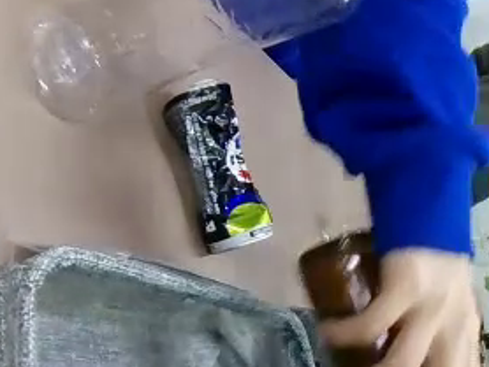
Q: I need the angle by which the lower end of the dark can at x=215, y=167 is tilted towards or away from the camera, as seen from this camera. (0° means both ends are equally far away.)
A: towards by 2 degrees
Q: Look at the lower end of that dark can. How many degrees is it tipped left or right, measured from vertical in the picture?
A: right by 17 degrees
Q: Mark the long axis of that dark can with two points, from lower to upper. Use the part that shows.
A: x=240, y=247 and x=191, y=87
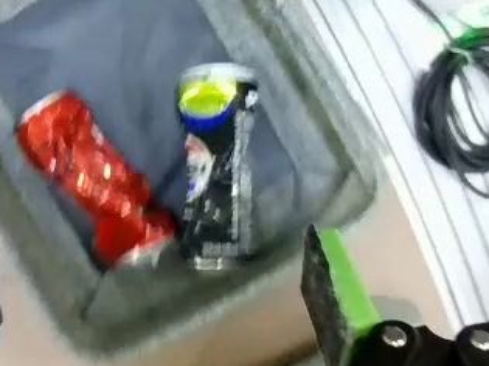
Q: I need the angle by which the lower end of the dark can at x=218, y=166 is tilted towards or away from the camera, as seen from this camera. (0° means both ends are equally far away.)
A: towards by 7 degrees
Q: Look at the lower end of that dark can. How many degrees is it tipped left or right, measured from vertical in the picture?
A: right by 1 degree
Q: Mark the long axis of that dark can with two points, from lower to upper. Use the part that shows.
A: x=218, y=269 and x=216, y=64
